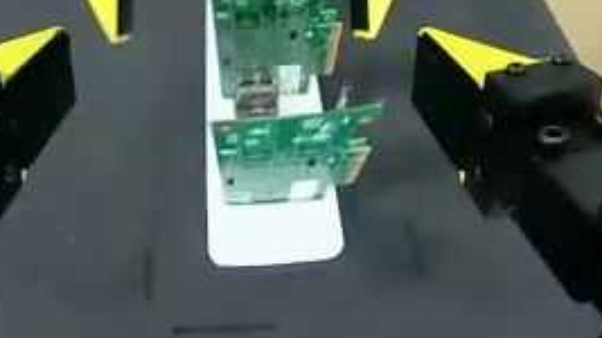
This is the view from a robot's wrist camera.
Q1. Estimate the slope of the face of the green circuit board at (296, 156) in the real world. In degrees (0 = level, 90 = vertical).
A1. 89°

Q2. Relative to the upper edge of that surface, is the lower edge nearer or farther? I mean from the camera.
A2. farther

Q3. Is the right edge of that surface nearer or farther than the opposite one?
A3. farther

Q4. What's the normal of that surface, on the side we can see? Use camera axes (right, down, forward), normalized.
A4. (0.12, 0.94, -0.33)

